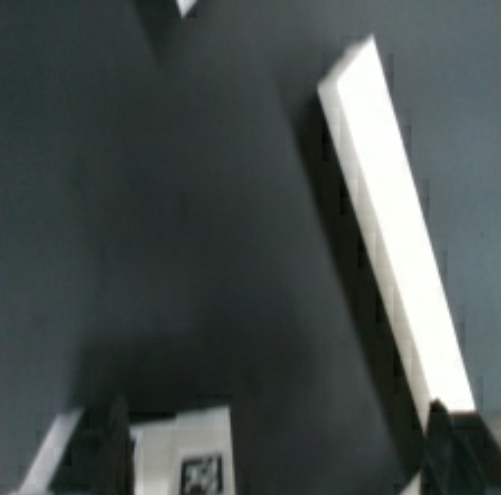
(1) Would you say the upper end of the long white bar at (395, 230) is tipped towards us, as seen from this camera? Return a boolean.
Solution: true
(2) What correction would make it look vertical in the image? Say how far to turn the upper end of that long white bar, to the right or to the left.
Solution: turn it 16 degrees to the right
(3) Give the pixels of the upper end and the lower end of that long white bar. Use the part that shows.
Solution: (344, 56) and (451, 422)
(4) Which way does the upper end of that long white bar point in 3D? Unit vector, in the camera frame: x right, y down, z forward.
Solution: x=-0.53, y=-0.82, z=-0.24
